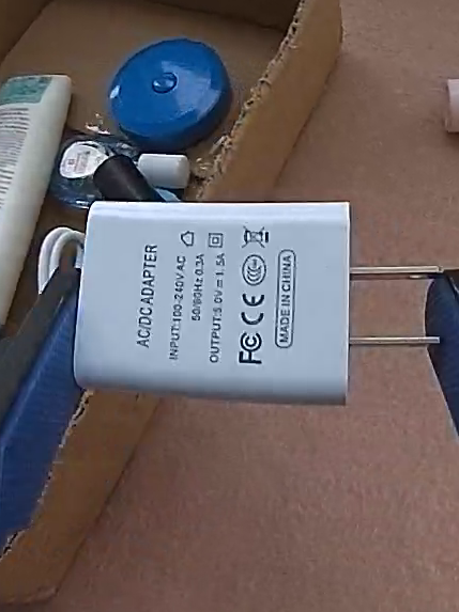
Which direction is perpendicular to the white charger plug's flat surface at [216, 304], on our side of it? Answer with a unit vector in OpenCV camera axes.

x=-0.14, y=-0.15, z=-0.98

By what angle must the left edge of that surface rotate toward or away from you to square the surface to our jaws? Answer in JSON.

{"turn": "toward", "degrees": 6}

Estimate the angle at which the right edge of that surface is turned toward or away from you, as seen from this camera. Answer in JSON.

{"direction": "toward", "degrees": 9}

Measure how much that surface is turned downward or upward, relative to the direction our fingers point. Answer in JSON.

{"direction": "up", "degrees": 40}

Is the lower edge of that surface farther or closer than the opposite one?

Closer.

